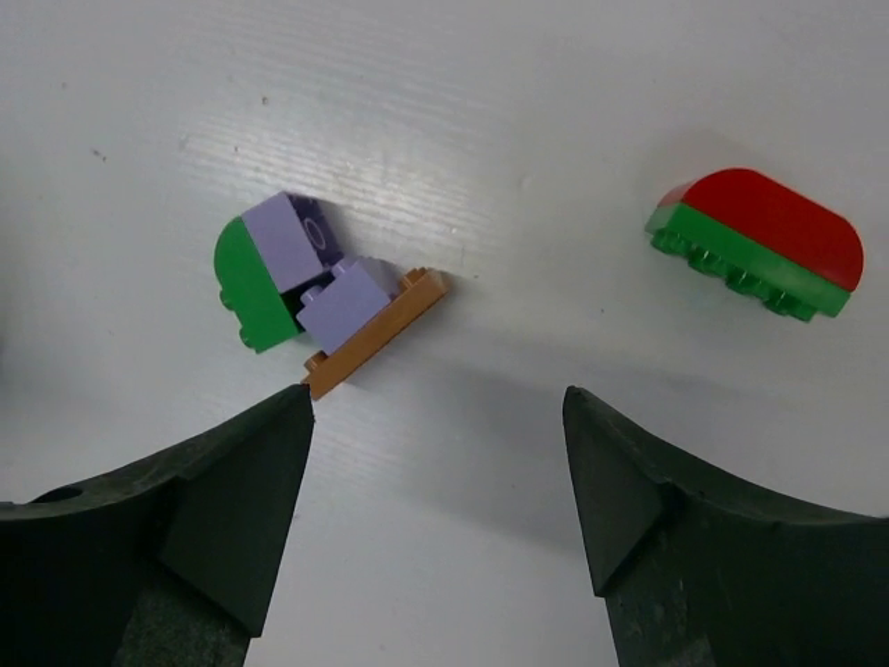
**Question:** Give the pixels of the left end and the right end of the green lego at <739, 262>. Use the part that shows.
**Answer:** <651, 217> and <837, 313>

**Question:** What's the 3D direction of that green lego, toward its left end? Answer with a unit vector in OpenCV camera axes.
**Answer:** x=-0.88, y=-0.46, z=0.06

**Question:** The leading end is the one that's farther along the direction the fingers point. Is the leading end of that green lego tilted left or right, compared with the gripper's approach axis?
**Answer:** left

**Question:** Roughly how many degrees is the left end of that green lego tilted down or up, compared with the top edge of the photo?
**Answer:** up by 27°

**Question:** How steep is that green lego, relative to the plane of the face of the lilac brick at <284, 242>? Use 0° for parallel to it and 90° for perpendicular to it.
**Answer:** 2°

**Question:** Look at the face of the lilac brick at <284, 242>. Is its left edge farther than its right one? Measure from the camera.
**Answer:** yes

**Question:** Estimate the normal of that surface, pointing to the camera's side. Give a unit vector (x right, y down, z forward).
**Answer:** x=-0.10, y=0.14, z=-0.99

